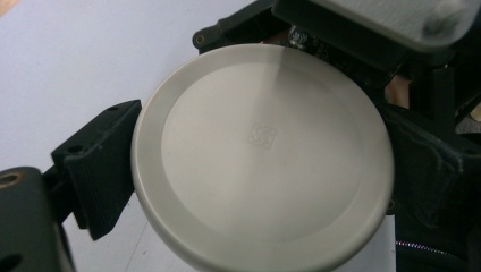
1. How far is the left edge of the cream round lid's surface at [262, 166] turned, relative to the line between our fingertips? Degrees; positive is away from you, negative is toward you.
-1
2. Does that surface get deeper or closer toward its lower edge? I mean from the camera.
Closer
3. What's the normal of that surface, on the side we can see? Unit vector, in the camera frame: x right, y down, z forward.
x=0.02, y=-0.41, z=-0.91
